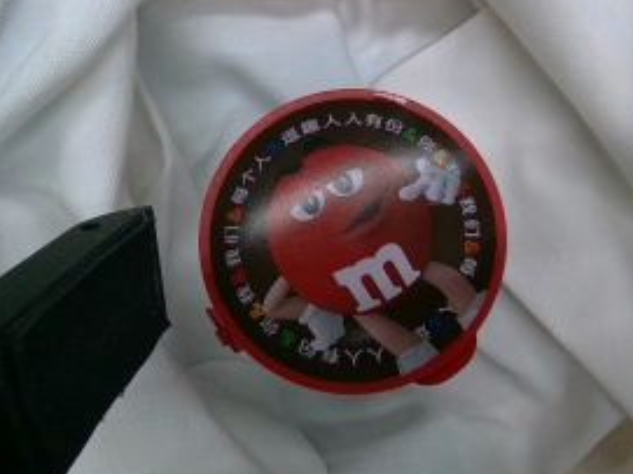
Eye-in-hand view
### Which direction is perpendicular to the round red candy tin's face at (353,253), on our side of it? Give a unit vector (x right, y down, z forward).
[-0.09, -0.12, -0.99]

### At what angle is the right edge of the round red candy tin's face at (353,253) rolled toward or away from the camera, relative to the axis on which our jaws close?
1 deg away.

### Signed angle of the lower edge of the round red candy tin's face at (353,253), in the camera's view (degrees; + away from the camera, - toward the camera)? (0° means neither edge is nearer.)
-5

